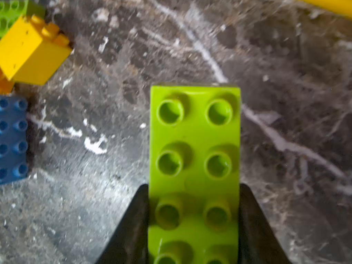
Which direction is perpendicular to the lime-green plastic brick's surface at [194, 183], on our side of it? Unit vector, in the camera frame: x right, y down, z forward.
(-0.13, 0.22, -0.97)
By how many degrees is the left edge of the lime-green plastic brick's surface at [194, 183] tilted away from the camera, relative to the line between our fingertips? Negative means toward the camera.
4
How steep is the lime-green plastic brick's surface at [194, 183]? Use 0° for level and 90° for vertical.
13 deg
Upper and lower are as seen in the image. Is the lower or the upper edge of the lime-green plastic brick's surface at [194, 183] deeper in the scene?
The lower edge
